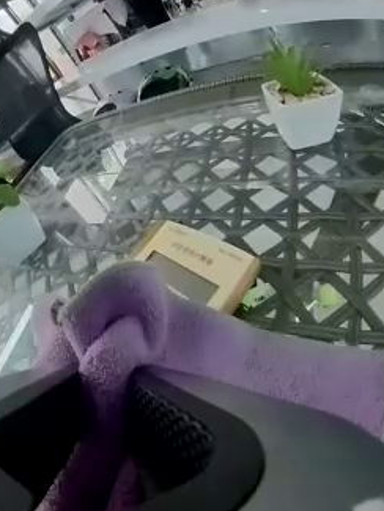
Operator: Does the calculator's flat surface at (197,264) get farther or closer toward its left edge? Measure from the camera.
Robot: farther
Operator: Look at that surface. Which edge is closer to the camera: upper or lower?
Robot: the lower edge
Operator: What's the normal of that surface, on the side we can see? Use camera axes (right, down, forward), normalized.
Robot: x=-0.26, y=-0.49, z=-0.83
